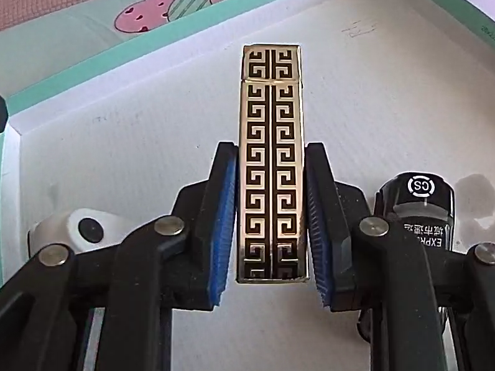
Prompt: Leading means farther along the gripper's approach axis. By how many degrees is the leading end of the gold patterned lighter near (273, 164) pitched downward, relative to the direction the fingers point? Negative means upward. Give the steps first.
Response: Ends: upper (276, 43); lower (269, 284)
Axis, lower to upper (right, down, forward): [0.05, -0.96, 0.26]
Fingers: [0.04, -0.57, 0.82]
Result: -40

